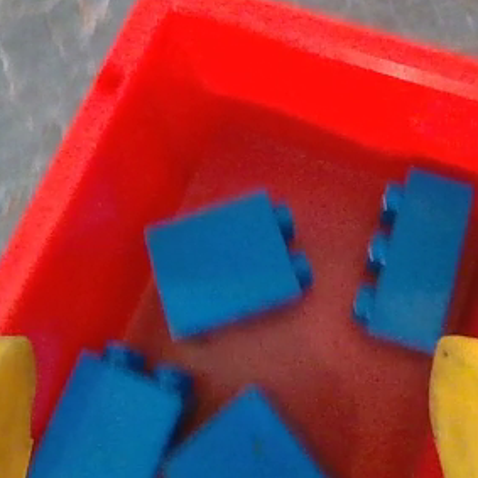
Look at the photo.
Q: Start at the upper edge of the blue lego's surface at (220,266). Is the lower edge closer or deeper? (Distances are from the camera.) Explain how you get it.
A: Normal (right, down, forward): [-0.09, -0.22, -0.97]
Result: Closer
